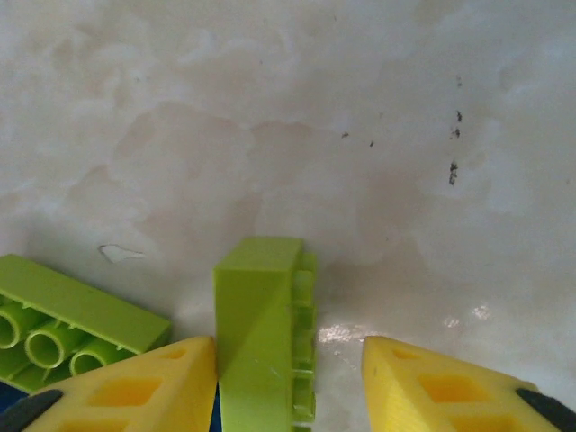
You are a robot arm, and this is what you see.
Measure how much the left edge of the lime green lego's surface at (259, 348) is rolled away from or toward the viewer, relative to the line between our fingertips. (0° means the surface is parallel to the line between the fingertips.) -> 6° away
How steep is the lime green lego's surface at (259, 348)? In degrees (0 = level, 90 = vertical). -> 2°
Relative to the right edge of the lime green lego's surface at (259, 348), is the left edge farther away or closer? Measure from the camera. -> farther away
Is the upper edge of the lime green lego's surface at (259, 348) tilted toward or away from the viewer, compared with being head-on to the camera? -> toward
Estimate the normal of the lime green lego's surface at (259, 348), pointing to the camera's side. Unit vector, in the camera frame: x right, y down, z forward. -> [-0.10, 0.19, -0.98]
